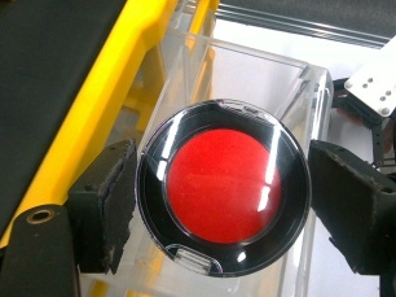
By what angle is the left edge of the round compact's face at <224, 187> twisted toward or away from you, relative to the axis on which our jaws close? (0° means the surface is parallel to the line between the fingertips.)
0°.
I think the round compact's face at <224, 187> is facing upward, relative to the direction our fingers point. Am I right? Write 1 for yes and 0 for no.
1
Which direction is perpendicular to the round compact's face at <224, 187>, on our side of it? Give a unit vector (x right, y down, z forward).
x=-0.01, y=-0.22, z=-0.98
